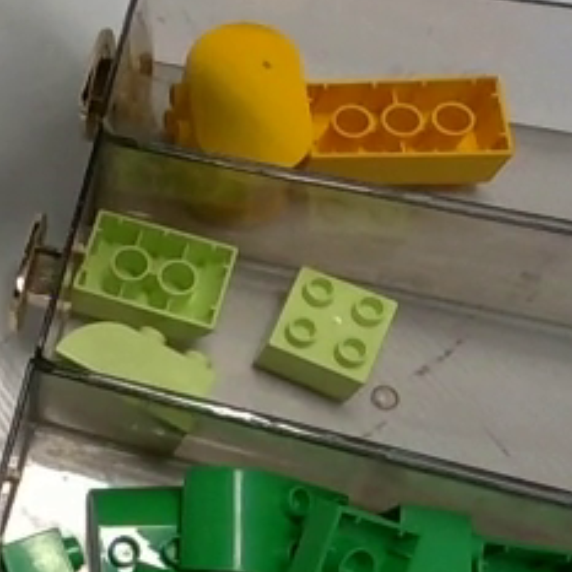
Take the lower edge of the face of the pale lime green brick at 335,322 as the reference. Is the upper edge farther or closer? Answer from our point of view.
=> Farther
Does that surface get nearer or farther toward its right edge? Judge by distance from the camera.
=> Farther
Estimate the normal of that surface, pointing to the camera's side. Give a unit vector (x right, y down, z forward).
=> (0.24, -0.42, -0.88)
